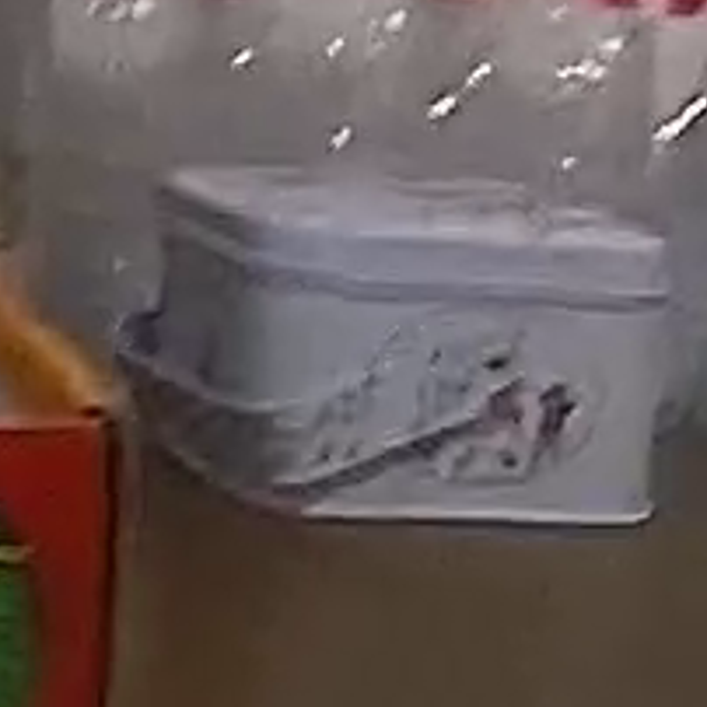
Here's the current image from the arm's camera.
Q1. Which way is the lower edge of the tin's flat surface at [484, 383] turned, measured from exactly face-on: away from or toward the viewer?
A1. Away.

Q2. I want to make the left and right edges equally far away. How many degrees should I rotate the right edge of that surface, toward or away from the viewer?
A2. Turn it toward the viewer by 31 deg.

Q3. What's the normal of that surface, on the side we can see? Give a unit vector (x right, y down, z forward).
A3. [0.46, 0.16, -0.87]

